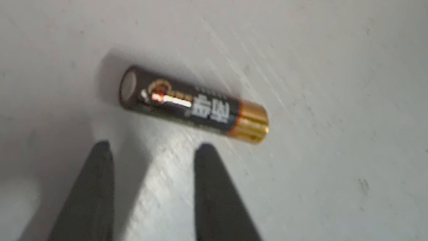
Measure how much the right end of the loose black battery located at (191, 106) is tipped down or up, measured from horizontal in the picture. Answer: 16 deg down
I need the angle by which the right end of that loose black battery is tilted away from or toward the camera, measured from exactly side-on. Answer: 37 deg away
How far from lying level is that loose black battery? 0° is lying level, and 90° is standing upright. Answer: 1 deg
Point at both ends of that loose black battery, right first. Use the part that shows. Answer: (268, 128) and (119, 85)
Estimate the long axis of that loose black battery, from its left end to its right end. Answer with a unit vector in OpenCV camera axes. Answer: x=0.76, y=0.16, z=0.63
